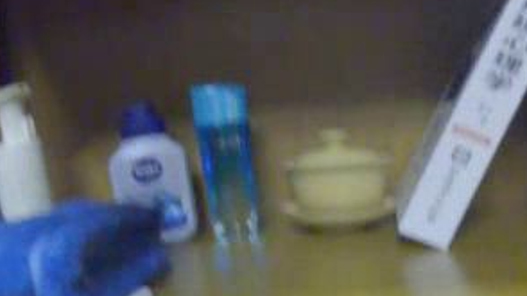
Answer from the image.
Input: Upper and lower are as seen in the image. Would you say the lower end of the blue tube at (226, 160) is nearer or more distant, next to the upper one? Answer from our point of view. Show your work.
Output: Ends: lower (239, 239); upper (215, 82)
Axis, upper to lower (right, down, forward): (0.12, 0.98, 0.14)
Result: More distant.
